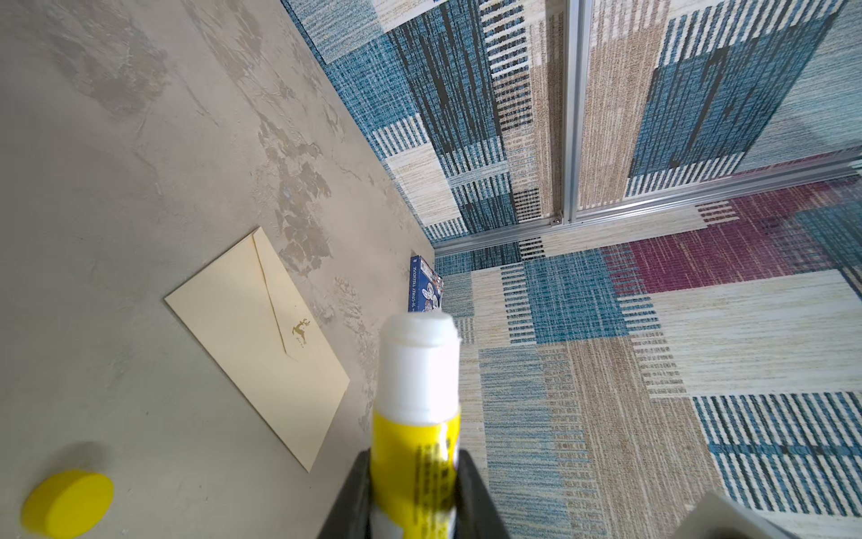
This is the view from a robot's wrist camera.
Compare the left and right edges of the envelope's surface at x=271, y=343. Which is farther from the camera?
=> Right.
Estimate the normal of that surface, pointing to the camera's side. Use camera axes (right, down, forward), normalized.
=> (0.94, -0.16, -0.30)
